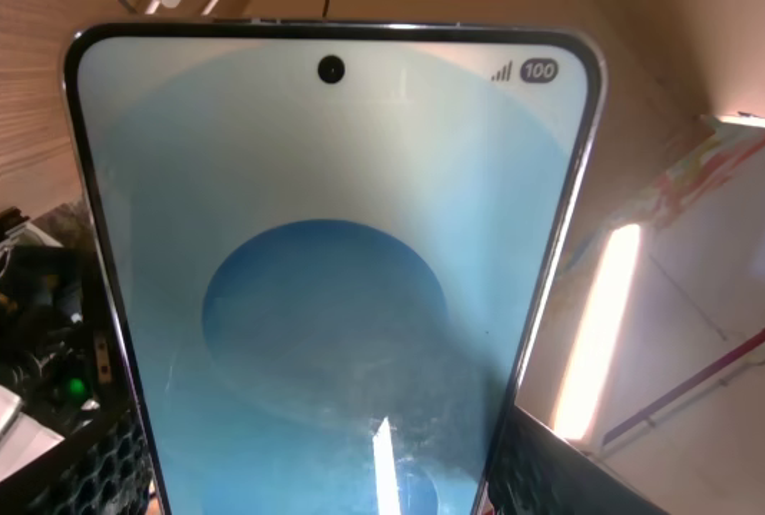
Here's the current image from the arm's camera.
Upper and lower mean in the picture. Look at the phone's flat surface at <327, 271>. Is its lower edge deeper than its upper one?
Yes.

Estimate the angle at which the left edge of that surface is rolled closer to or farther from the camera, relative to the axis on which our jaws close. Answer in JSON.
{"direction": "farther", "degrees": 2}

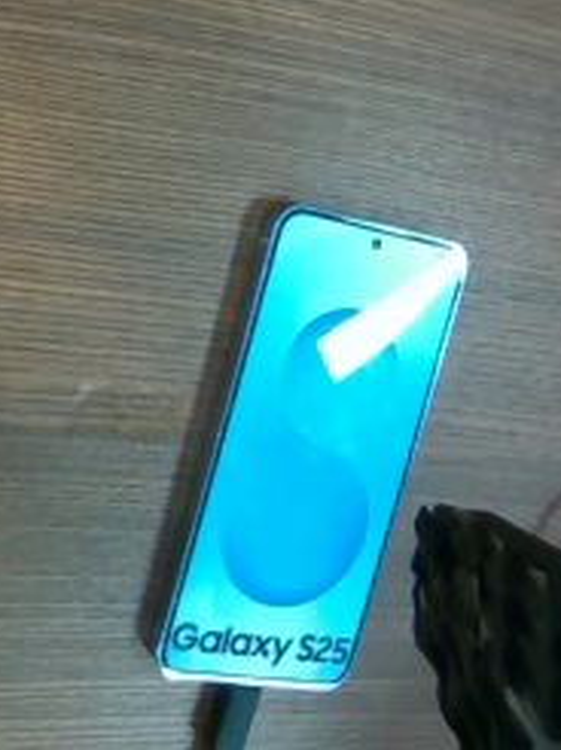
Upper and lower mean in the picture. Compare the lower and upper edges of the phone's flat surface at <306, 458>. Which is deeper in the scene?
The lower edge.

